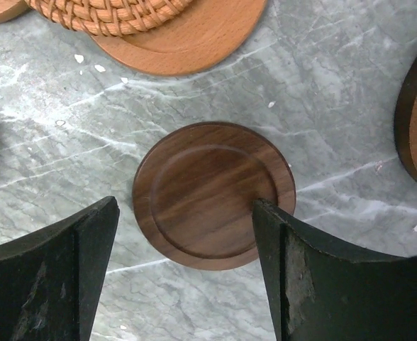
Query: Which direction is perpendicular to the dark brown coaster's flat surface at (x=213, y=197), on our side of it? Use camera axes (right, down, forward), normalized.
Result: (-0.01, 0.36, -0.93)
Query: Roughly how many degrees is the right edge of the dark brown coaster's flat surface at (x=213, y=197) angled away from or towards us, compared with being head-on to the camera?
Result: 0 degrees
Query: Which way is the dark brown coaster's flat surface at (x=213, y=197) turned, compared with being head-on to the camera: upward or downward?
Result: down
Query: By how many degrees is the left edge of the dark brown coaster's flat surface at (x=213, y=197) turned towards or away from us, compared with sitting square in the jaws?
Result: 3 degrees away
